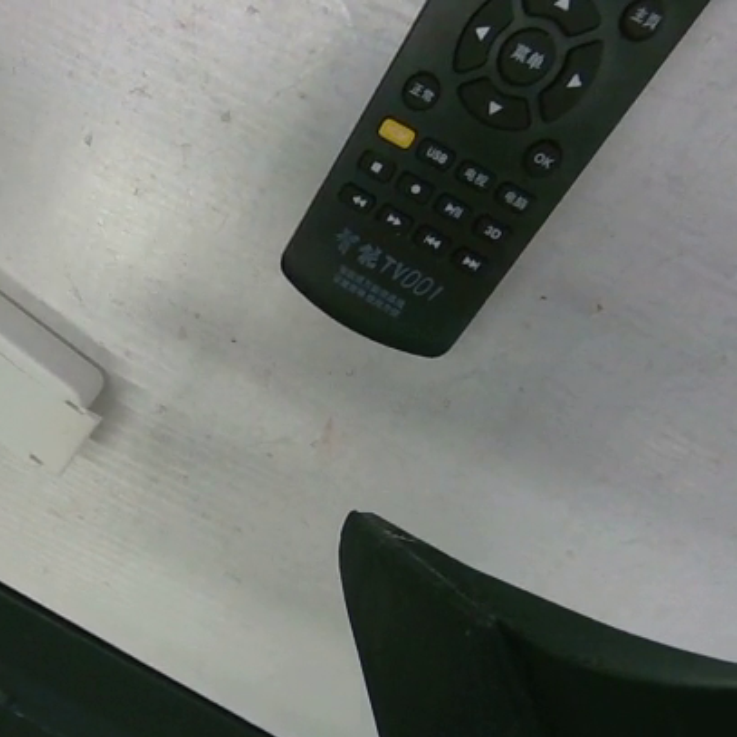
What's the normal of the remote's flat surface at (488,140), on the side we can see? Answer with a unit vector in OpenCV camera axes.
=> [0.00, 0.33, -0.94]
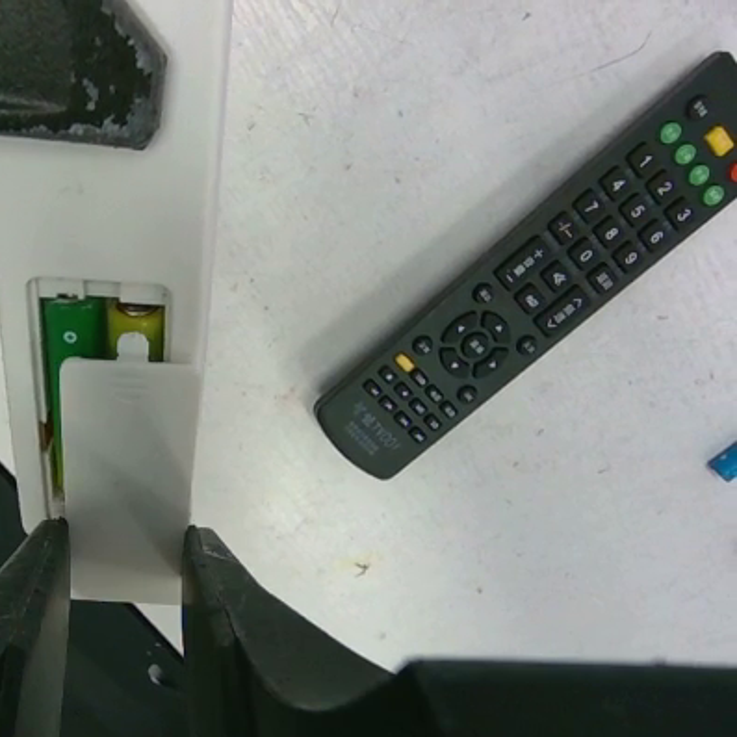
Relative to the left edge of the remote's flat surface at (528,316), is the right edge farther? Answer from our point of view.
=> yep
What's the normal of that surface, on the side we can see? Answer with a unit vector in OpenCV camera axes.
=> [0.26, 0.31, -0.91]
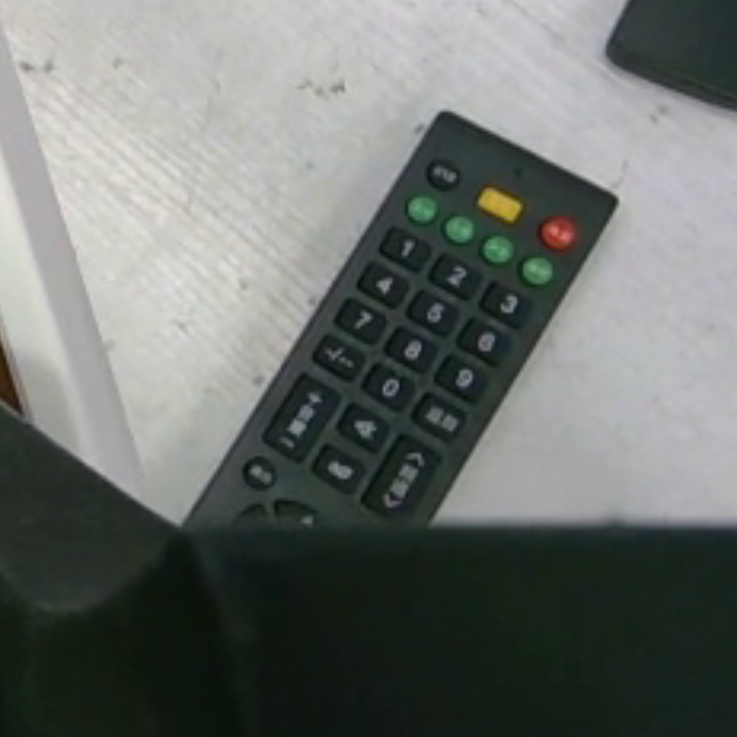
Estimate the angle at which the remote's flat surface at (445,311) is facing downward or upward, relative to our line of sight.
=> upward by 12°
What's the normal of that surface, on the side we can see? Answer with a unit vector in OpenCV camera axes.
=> [0.14, -0.15, -0.98]
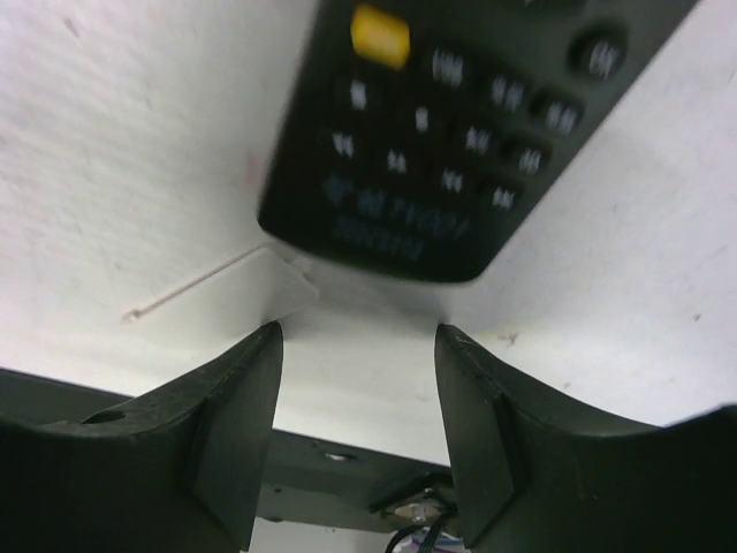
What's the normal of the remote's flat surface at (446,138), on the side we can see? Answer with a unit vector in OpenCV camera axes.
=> [0.05, 0.72, -0.69]
